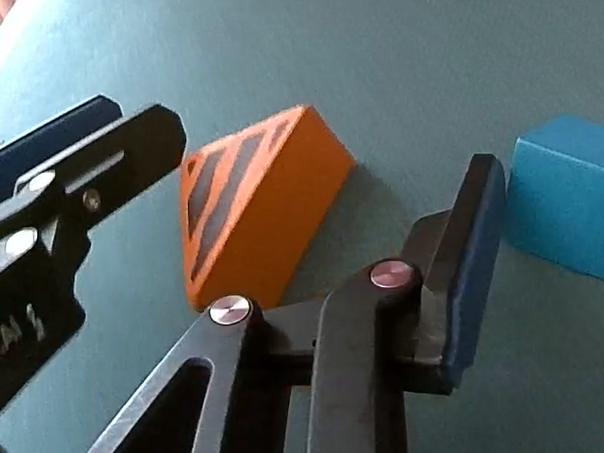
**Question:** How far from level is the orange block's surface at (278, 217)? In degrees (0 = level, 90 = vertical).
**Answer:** 87 deg.

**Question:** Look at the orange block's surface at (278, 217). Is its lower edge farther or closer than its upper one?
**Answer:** Farther.

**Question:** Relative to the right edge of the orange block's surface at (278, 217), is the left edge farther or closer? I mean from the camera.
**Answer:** Closer.

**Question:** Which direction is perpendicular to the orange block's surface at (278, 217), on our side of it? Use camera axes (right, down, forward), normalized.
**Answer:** [0.67, 0.36, -0.65]

